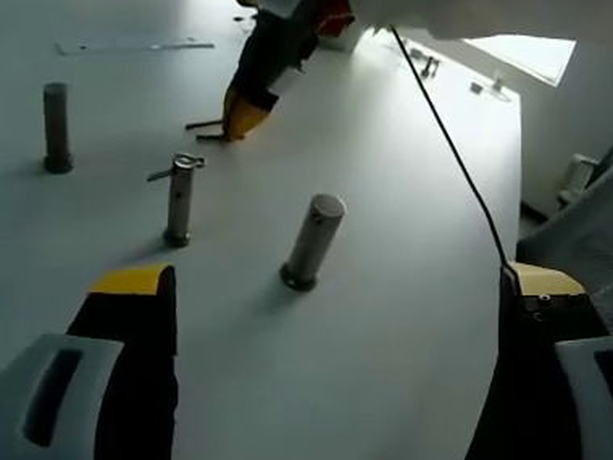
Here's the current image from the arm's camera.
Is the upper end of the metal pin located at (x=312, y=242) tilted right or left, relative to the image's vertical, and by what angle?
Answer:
Right by 24°
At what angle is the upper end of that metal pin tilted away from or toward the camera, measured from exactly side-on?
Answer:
Toward the camera by 44°
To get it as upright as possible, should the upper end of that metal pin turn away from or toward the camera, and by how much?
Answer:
Turn it away from the camera by 1°
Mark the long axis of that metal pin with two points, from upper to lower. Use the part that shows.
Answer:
(x=333, y=196) and (x=291, y=288)
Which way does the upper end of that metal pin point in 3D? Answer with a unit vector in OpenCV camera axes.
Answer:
(0.29, -0.69, -0.66)
